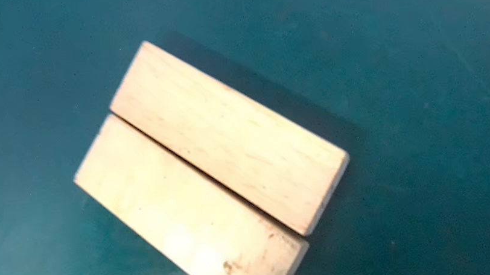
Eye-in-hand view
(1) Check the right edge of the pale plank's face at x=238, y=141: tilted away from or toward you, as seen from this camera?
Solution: toward me
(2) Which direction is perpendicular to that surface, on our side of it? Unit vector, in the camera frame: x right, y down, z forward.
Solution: x=-0.31, y=-0.20, z=-0.93
